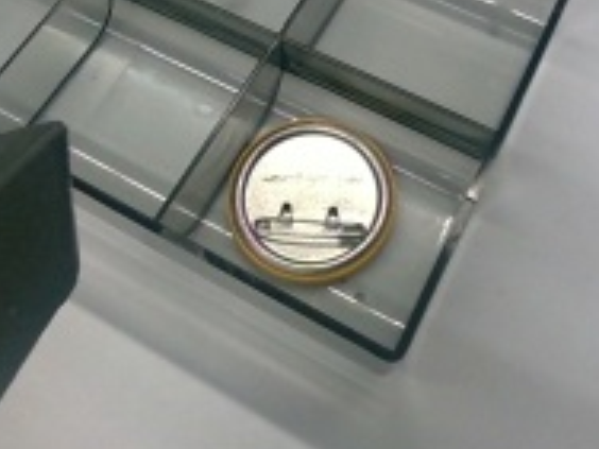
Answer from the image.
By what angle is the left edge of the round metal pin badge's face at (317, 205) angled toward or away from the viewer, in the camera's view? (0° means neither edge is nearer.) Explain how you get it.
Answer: Normal (right, down, forward): (-0.03, -0.32, -0.95)
Result: Away by 1 deg
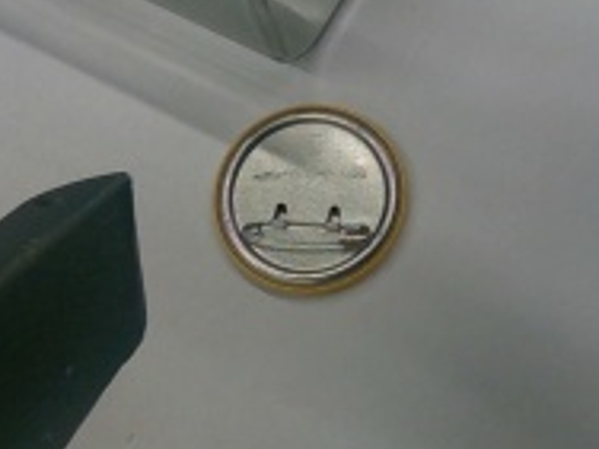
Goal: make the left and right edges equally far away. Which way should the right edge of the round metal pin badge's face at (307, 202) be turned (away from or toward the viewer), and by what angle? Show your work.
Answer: Normal (right, down, forward): (-0.15, -0.23, -0.96)
Result: Turn it away from the viewer by 9 deg
